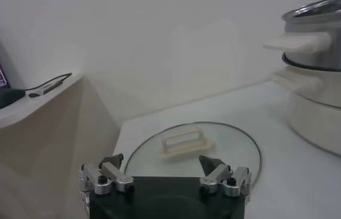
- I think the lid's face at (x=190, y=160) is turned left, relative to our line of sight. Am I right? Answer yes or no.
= Yes
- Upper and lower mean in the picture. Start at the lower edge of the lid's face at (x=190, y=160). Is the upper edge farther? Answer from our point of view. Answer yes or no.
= Yes
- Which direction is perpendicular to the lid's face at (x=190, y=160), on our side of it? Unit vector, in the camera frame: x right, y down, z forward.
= [-0.25, -0.87, -0.44]
